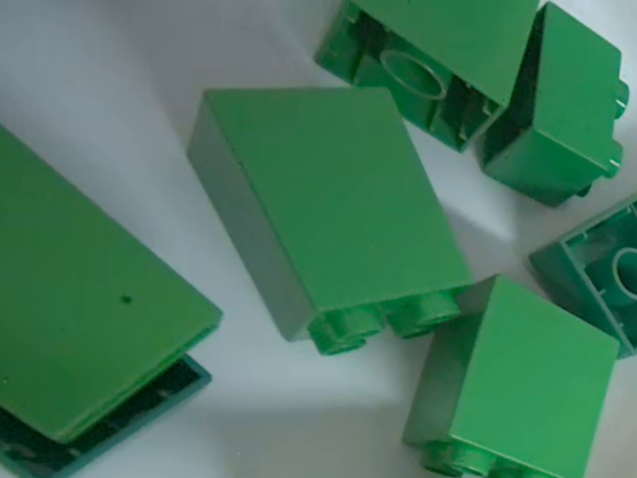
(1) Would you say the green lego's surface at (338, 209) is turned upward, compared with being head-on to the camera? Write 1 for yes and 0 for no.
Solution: 1
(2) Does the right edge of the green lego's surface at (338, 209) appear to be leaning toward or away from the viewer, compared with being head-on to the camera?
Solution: Away
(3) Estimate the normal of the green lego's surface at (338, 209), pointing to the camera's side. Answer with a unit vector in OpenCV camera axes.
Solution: [0.19, -0.28, -0.94]
